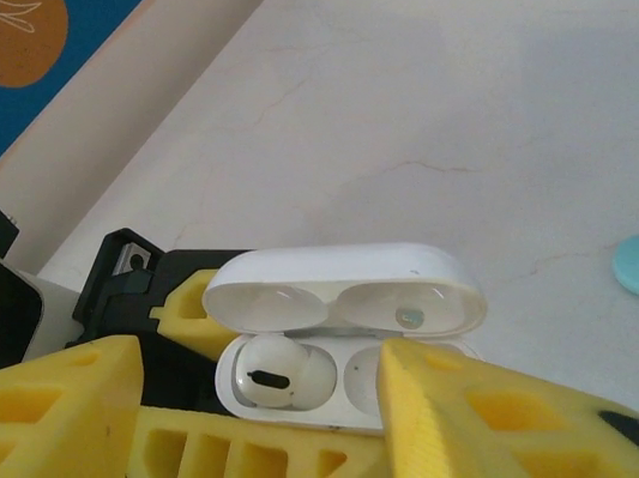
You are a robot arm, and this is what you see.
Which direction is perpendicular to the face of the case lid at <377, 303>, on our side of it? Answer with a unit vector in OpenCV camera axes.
(-0.15, 0.68, -0.72)
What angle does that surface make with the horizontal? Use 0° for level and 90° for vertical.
72°
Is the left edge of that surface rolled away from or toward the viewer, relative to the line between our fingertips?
away from the viewer
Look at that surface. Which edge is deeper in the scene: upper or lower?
the lower edge
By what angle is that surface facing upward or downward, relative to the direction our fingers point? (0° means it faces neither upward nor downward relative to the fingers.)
downward by 12°
